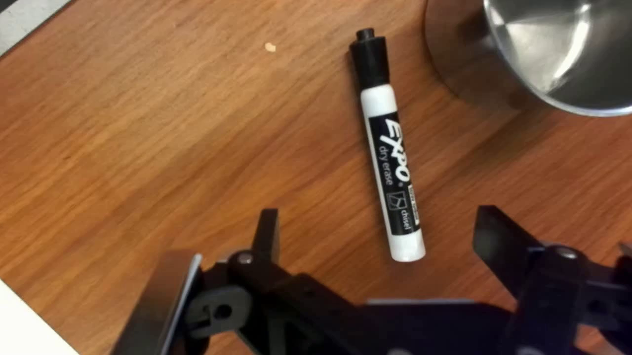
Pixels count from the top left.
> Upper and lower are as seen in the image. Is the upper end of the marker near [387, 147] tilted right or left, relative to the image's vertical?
left
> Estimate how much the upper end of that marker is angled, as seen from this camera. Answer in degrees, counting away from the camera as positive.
-8
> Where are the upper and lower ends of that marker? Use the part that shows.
[364, 29] and [409, 261]
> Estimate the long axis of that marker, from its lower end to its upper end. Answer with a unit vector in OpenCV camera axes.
[-0.22, -0.96, -0.16]
